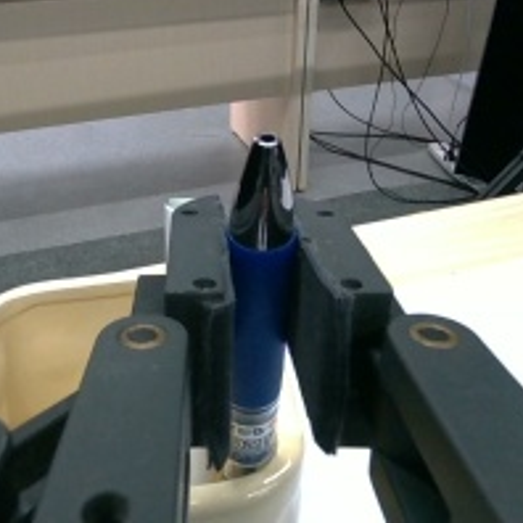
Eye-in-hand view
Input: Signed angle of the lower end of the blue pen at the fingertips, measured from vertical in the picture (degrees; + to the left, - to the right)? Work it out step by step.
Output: Ends: lower (251, 469); upper (270, 135)
Result: 3
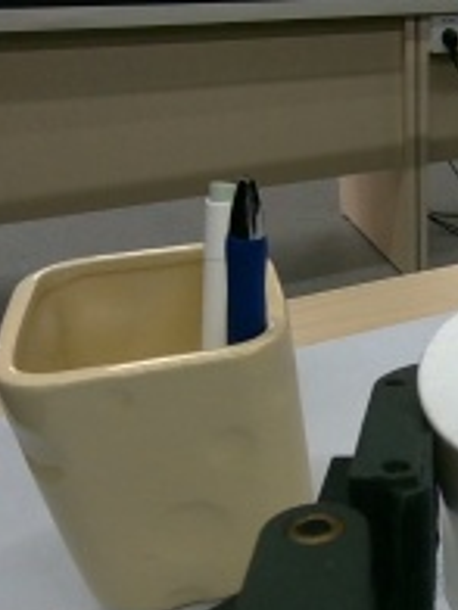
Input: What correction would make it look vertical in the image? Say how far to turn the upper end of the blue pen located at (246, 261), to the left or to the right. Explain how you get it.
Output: Ends: upper (246, 178); lower (245, 341)
Result: 0 degrees
